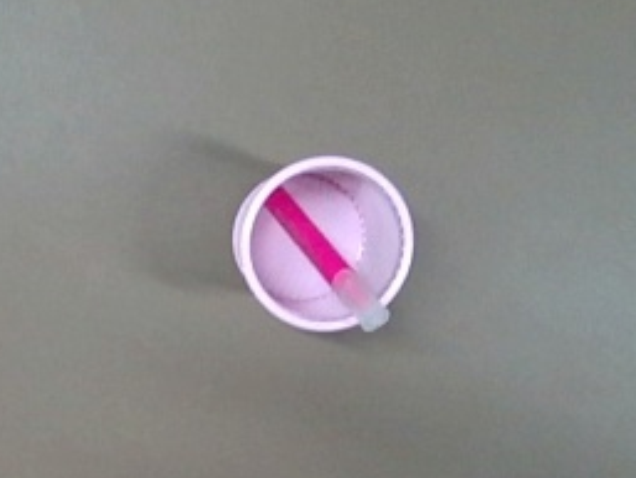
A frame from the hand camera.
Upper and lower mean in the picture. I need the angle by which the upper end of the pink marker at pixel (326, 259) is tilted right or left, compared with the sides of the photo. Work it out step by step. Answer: Ends: upper (271, 193); lower (381, 325)
Result: 40 deg left
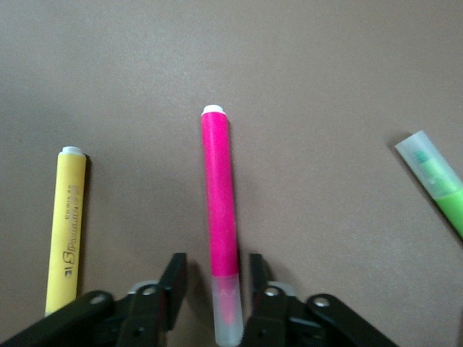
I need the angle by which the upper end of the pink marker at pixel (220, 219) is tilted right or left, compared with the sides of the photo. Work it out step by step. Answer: Ends: upper (211, 105); lower (231, 346)
Result: 5 deg left
